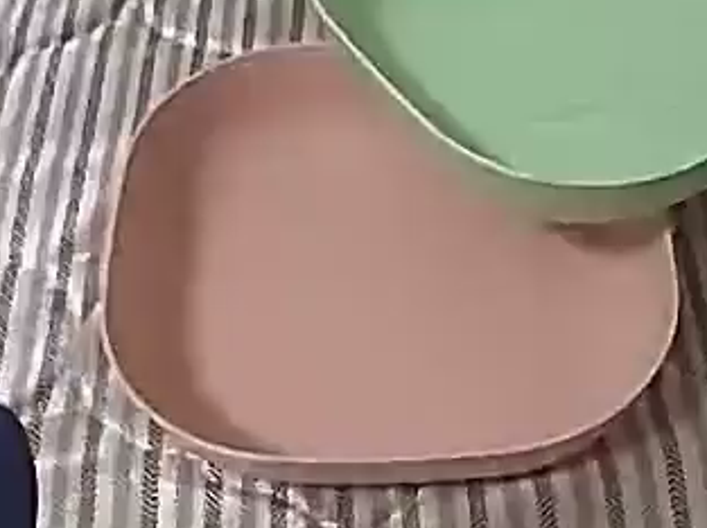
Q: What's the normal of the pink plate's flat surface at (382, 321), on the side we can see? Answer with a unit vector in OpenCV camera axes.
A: (-0.12, -0.61, -0.78)
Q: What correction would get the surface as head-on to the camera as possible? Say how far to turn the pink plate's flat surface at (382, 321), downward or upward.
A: turn it down by 36°
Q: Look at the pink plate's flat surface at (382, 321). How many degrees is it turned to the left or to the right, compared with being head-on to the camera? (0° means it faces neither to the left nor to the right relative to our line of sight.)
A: left by 7°
